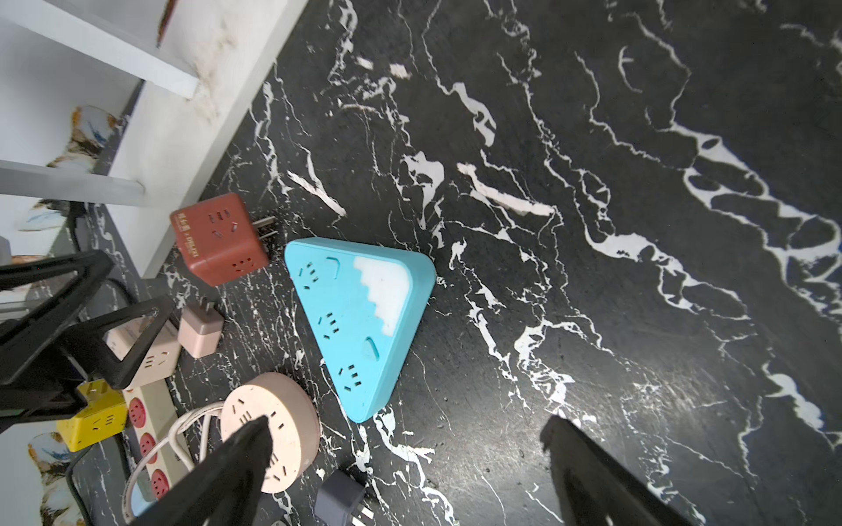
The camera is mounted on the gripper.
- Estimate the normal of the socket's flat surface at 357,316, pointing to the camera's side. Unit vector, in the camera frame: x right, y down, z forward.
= x=-0.52, y=0.13, z=-0.85
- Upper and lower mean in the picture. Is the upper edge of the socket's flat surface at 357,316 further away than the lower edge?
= no
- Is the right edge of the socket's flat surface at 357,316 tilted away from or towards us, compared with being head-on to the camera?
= towards
